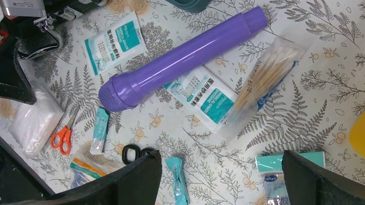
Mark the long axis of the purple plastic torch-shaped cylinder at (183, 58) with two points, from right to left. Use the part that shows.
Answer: (264, 15) and (101, 103)
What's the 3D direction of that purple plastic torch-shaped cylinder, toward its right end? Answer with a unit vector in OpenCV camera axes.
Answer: [0.84, -0.42, -0.34]
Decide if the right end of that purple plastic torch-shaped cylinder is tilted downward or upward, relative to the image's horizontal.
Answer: Upward.
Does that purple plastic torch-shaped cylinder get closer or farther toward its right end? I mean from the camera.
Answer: Closer.
